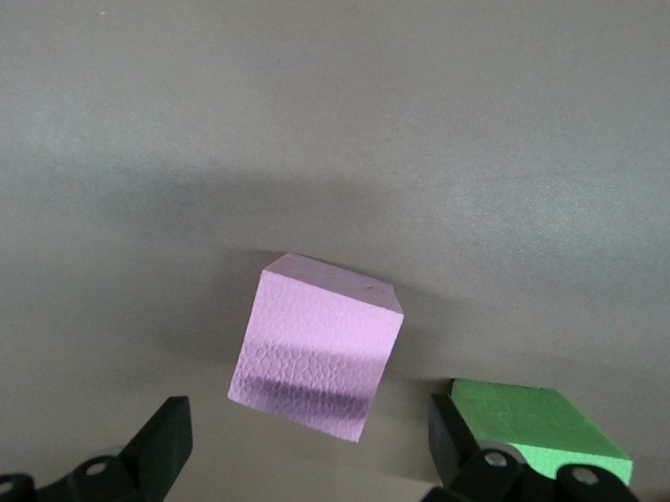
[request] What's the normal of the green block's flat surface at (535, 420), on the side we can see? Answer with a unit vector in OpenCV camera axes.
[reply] [0.10, -0.98, -0.16]
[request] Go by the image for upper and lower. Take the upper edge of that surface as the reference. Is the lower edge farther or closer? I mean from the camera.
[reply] Closer.
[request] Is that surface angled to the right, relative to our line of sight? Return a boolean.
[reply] True
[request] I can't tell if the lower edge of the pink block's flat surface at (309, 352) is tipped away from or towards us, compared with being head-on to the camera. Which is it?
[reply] Away.
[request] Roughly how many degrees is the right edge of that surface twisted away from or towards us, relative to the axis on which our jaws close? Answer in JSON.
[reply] {"direction": "towards", "degrees": 5}
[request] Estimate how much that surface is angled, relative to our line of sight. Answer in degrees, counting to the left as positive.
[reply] 9
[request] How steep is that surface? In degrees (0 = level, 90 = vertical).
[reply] 1°.
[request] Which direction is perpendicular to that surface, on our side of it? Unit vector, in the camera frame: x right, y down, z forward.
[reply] [-0.08, 0.11, -0.99]
